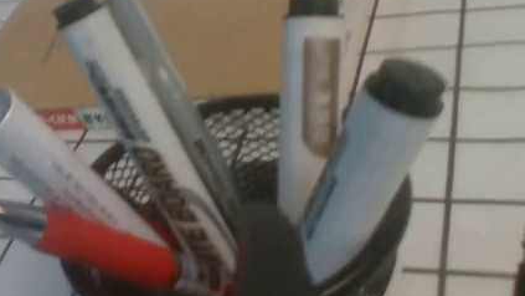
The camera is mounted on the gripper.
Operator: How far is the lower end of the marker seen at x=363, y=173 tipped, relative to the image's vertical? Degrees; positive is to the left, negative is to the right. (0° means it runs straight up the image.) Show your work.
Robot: Ends: lower x=310, y=280; upper x=418, y=63
Result: 26
